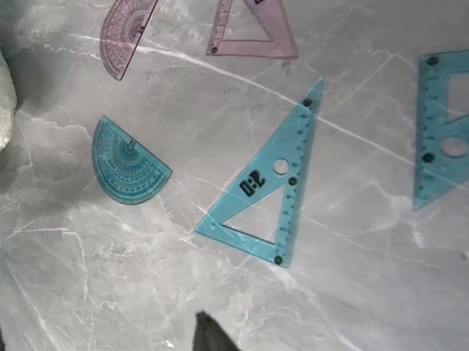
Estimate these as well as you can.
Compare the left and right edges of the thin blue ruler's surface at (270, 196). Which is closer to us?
right

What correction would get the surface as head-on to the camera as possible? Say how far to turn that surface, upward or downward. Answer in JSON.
{"turn": "down", "degrees": 2}

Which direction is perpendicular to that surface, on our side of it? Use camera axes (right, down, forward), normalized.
x=-0.35, y=-0.07, z=-0.93

